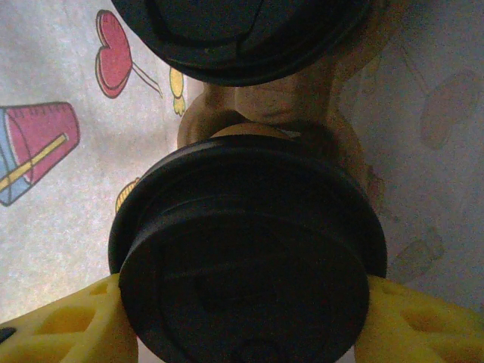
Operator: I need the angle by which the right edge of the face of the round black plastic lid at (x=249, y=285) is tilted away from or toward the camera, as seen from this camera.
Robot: 2 deg toward the camera
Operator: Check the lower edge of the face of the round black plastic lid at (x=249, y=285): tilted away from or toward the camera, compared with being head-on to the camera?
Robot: Away from the camera
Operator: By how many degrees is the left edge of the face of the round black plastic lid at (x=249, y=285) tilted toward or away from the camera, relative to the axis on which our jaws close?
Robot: 2 deg away from the camera
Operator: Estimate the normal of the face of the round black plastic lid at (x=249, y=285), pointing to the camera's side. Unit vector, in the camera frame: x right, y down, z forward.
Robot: (-0.05, 0.40, -0.91)
